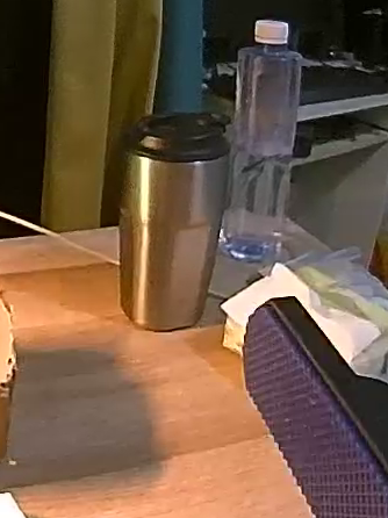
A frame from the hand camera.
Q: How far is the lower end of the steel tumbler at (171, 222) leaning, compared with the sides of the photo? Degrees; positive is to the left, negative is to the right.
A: 7
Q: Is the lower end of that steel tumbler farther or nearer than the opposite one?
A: farther
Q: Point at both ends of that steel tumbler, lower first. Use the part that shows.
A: (156, 330) and (183, 112)
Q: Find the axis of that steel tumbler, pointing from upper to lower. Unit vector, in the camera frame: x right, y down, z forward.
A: [-0.12, 0.88, 0.46]
